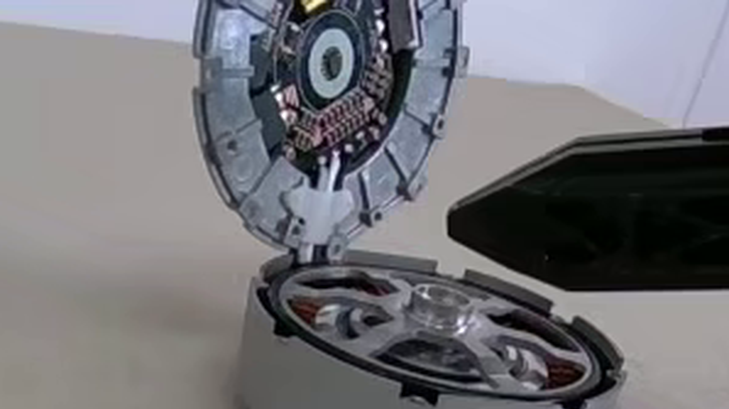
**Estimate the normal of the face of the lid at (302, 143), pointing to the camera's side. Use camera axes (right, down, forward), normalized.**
(0.58, 0.07, -0.81)

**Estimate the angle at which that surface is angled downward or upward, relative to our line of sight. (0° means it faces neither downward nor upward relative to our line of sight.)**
1° downward

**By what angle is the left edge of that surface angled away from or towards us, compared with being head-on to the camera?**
32° towards us

